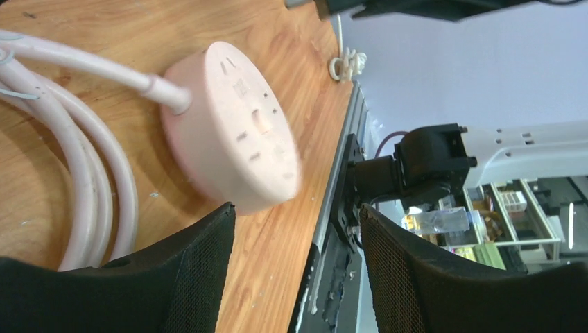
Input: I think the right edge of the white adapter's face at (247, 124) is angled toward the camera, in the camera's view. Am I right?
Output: no
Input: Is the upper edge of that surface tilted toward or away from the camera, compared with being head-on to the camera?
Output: away
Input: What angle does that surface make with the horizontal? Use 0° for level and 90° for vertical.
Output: 6 degrees
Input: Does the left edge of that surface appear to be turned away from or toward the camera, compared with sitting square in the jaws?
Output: toward
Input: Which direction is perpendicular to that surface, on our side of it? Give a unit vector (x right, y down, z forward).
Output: (0.87, -0.31, -0.39)
